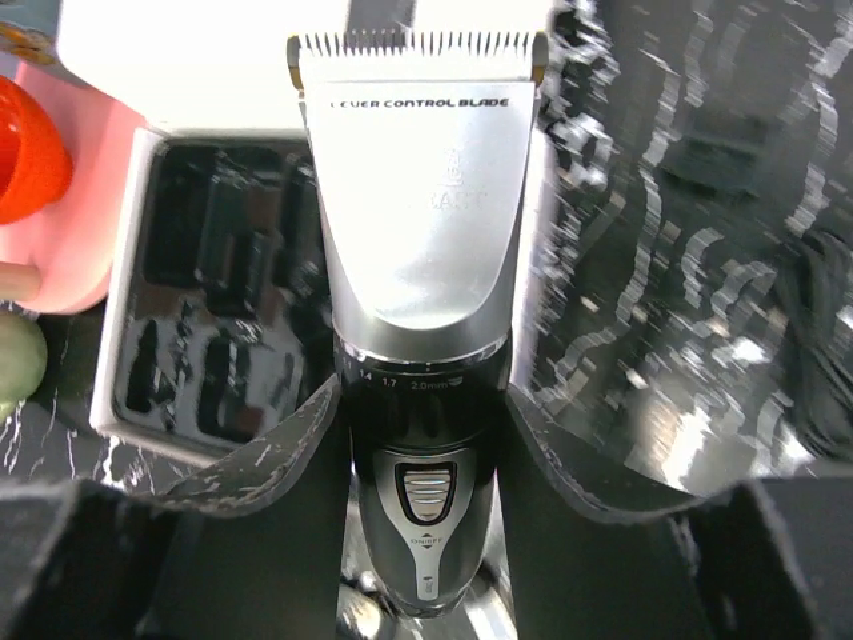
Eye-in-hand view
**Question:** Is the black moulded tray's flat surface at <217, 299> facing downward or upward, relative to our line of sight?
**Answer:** Upward

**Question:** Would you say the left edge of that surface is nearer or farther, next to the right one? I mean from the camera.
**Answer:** Farther

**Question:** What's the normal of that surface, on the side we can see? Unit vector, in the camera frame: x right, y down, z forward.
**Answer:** (-0.34, -0.10, -0.93)

